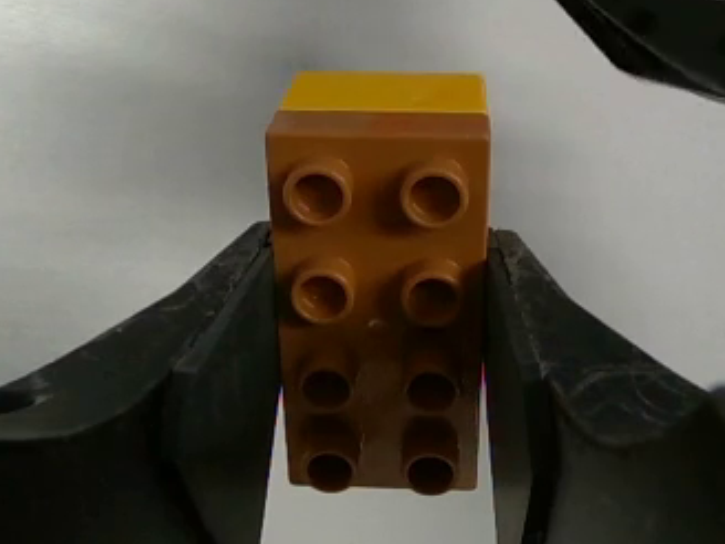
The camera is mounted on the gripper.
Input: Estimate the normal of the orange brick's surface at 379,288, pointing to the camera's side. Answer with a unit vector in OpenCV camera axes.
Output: [-0.07, 0.50, -0.86]
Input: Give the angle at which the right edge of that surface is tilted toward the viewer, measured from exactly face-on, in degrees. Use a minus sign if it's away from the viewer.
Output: 4
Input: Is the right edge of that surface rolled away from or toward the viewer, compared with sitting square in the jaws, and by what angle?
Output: 0°
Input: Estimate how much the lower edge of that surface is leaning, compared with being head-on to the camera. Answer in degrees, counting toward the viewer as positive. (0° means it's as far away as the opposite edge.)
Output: -31
